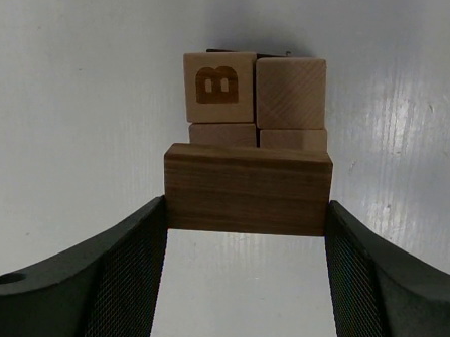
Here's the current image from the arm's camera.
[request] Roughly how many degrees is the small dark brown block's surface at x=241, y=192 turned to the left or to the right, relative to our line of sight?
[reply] To the left by 5 degrees.
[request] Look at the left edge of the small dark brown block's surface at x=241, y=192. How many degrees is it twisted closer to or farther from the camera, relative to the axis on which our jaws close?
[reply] Farther from the camera by 1 degree.
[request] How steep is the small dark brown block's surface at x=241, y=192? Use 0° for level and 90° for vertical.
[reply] 2 degrees.
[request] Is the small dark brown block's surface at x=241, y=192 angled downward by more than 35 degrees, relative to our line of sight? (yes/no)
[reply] No.
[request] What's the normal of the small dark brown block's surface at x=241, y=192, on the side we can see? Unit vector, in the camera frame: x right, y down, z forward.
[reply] (-0.11, 0.30, -0.95)
